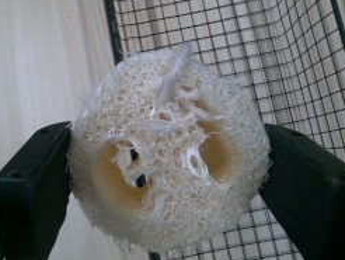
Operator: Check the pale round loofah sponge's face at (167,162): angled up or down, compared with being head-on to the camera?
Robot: down
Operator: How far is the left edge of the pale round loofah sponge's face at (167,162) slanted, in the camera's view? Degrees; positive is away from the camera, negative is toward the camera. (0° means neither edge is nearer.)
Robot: -5
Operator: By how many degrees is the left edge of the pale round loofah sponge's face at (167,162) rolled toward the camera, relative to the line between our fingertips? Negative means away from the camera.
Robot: -1
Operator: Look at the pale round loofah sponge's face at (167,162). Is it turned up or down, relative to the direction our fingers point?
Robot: up
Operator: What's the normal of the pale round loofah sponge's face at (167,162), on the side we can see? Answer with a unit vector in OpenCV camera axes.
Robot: [0.10, 0.11, -0.99]
